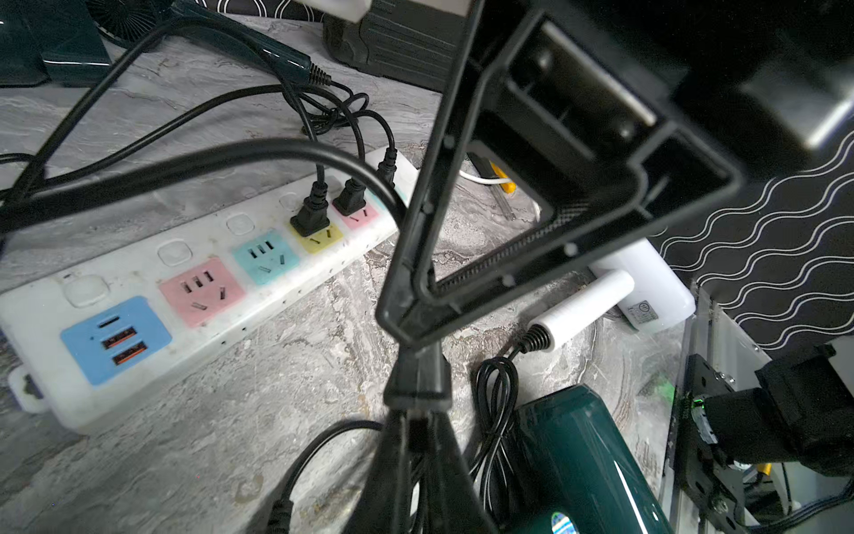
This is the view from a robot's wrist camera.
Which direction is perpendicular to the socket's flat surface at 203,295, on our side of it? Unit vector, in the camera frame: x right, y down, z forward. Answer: (0.42, -0.51, -0.75)
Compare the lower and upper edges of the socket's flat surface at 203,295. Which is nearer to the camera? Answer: Lower
